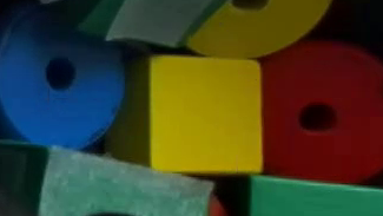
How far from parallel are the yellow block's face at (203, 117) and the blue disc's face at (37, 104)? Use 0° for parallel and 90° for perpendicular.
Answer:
4°
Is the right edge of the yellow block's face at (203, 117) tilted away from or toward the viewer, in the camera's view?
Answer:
away
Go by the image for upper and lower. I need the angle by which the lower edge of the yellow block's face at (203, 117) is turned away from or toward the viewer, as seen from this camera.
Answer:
6° toward
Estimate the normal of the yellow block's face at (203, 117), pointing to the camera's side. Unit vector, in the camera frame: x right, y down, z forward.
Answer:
x=0.58, y=-0.09, z=-0.81
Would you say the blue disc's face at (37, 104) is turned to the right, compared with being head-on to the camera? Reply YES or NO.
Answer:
YES
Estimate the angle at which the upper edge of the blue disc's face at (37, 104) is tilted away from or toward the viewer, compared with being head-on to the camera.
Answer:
2° away
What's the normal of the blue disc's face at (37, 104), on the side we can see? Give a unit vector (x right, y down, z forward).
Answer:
x=0.60, y=-0.03, z=-0.80
